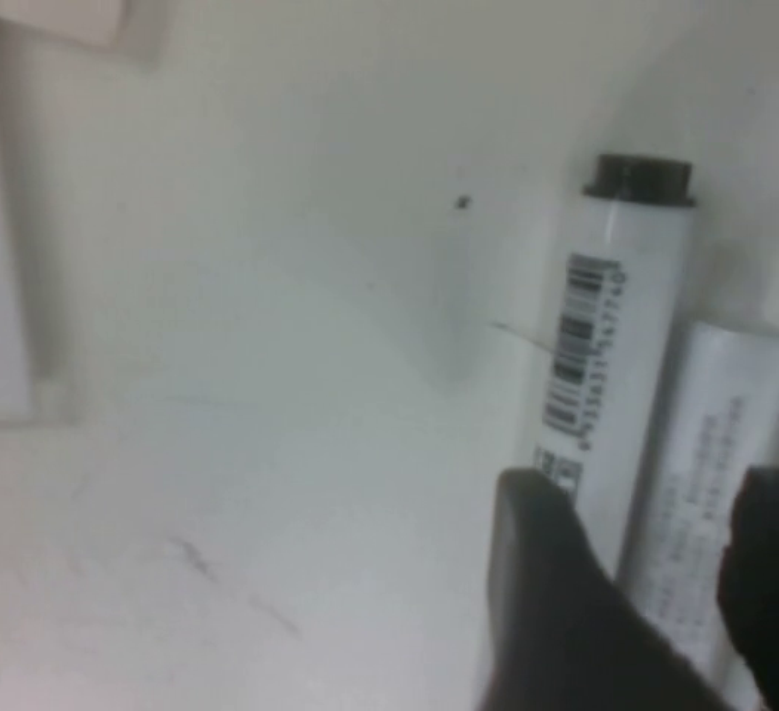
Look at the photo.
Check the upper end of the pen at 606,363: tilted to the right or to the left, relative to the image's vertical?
right
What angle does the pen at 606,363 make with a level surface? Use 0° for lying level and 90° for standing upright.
0 degrees
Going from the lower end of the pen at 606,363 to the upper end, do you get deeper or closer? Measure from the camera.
closer
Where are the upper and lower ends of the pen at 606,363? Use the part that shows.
639,154 and 575,567
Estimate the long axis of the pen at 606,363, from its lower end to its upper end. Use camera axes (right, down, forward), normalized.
(0.07, -0.96, -0.29)
